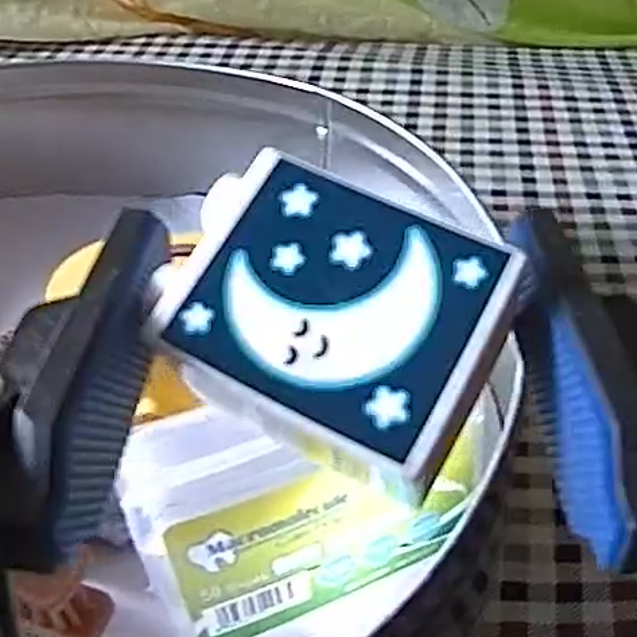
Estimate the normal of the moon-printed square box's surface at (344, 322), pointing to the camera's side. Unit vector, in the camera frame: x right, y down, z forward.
(-0.09, -0.33, -0.94)
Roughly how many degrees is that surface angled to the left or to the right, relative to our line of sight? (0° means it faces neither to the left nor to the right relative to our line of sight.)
4° left
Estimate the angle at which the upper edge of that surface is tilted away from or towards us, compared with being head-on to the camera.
19° away
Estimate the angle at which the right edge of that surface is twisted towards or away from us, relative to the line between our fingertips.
5° towards
